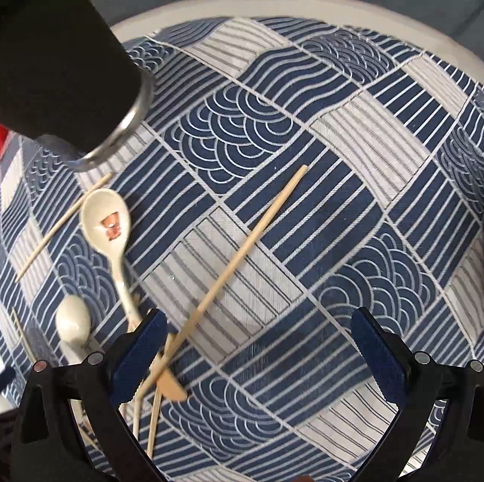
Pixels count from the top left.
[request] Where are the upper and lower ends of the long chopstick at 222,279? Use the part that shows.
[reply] 305,165 and 142,393
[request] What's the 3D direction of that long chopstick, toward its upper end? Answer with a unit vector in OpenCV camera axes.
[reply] x=0.59, y=-0.81, z=-0.01
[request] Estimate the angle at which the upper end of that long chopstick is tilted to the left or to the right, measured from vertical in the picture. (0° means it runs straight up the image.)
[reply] 36° right
